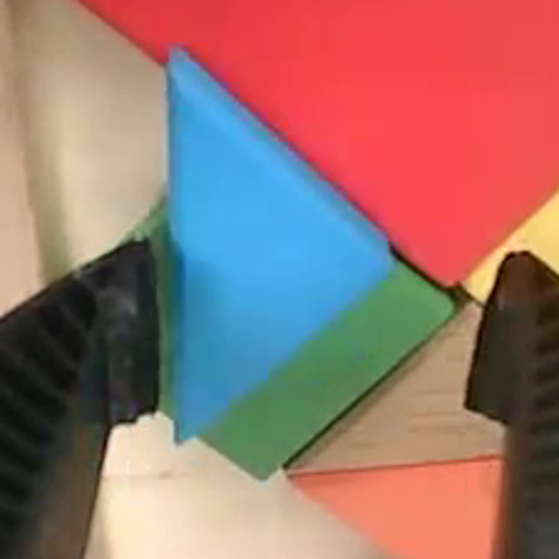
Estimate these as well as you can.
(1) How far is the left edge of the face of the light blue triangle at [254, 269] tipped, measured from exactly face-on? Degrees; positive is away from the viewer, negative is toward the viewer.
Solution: -1
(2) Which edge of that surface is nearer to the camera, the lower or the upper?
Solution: upper
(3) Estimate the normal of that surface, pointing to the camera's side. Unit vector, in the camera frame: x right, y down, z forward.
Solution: [0.03, 0.48, -0.88]
